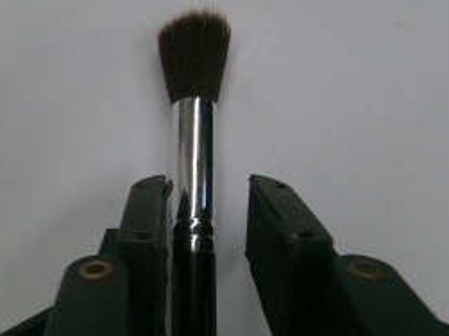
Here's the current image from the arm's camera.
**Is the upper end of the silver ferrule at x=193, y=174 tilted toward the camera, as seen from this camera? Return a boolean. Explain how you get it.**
Ends: upper x=193, y=97; lower x=193, y=251
Axis, lower to upper (right, down, forward): x=-0.03, y=-0.93, z=0.37
Result: false

